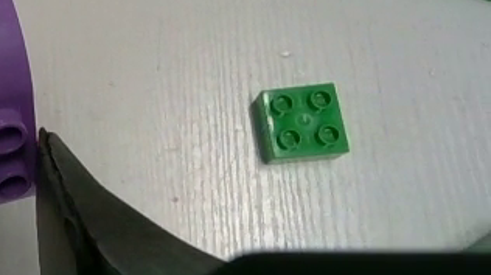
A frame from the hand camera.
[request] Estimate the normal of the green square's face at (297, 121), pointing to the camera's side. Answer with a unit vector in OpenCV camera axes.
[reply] [0.13, -0.19, -0.97]
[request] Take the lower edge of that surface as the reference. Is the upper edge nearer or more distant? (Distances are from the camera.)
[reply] more distant
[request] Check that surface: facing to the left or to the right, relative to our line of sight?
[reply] to the right
